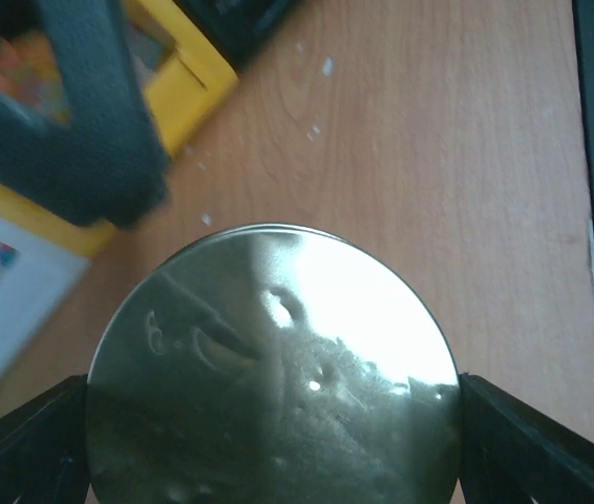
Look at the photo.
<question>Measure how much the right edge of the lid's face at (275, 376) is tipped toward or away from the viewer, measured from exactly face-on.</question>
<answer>3 degrees toward the viewer</answer>
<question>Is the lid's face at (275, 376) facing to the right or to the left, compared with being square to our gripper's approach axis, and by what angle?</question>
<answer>3 degrees to the left</answer>
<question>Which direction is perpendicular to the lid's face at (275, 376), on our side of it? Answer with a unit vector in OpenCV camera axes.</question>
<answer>[0.01, -0.12, -0.99]</answer>
